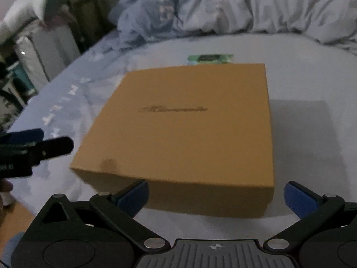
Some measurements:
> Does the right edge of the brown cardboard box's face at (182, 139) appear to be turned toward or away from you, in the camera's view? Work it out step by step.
Normal (right, down, forward): [-0.24, -0.66, -0.71]
Result: toward
